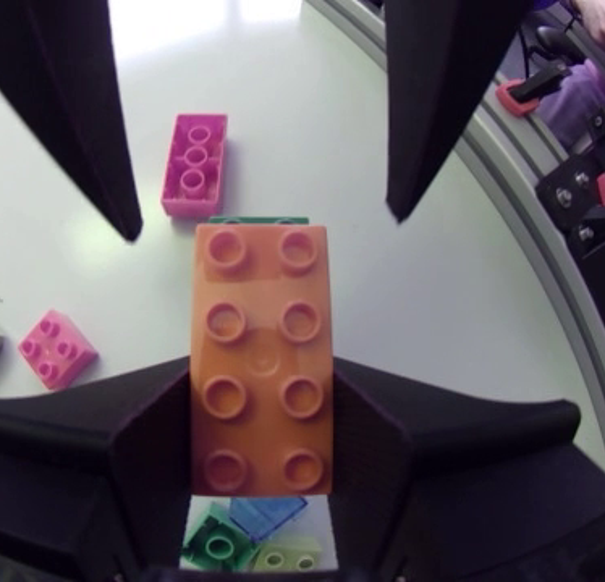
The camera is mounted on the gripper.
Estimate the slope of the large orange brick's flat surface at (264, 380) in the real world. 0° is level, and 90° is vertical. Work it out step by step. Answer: Normal (right, down, forward): x=0.12, y=-0.25, z=-0.96
Up: x=0.16, y=-0.25, z=-0.95
Result: 2°.
